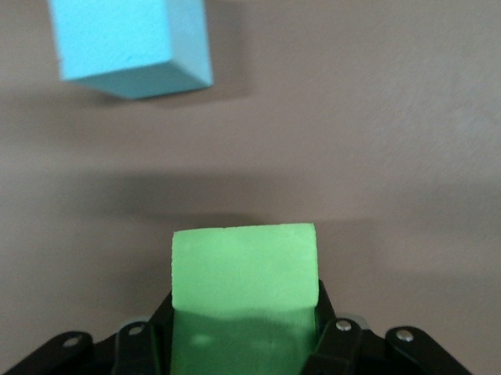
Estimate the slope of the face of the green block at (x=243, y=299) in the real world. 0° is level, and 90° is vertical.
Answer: 18 degrees.
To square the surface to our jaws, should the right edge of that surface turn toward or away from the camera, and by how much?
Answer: Turn it away from the camera by 2 degrees.
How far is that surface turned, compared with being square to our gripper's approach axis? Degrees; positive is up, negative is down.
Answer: 20
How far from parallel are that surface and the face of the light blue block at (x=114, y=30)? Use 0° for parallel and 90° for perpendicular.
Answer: 20 degrees.
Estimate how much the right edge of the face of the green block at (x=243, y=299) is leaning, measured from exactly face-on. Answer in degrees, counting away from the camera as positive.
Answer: -7
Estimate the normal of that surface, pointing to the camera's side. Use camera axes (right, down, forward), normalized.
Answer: [-0.10, -0.19, -0.98]
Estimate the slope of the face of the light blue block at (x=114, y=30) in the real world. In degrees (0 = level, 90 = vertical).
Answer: 2 degrees.
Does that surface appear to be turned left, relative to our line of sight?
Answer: Yes.
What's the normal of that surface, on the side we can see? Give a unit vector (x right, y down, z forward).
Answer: [-0.18, 0.14, -0.97]
